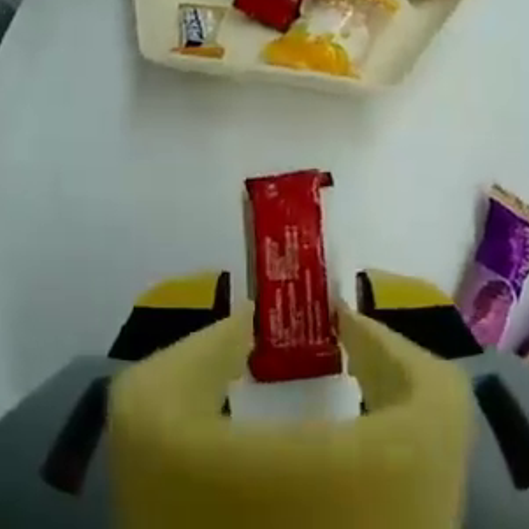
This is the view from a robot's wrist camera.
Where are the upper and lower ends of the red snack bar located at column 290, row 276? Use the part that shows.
column 285, row 171 and column 296, row 380
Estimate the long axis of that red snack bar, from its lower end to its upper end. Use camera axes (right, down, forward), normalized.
(-0.03, -1.00, 0.05)
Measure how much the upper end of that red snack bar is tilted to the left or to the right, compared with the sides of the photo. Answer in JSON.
{"direction": "left", "degrees": 3}
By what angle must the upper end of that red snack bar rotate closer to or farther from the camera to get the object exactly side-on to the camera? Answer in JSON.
{"turn": "closer", "degrees": 1}
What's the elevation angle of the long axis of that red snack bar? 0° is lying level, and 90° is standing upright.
4 degrees
